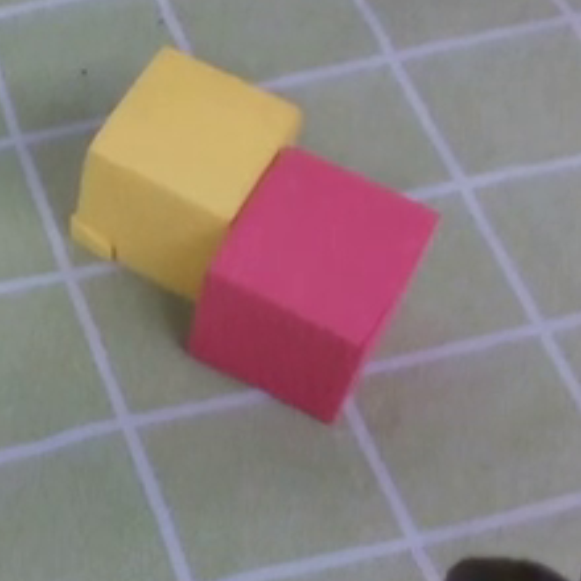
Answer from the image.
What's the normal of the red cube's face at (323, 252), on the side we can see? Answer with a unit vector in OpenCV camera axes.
(0.18, -0.50, -0.85)
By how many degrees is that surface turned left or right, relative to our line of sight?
13 degrees right
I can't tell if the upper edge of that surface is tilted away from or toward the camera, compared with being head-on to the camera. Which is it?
away
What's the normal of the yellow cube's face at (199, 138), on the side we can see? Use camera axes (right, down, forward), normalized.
(0.16, -0.50, -0.85)
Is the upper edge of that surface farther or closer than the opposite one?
farther
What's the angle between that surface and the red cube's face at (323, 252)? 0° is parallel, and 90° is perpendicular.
1 degree
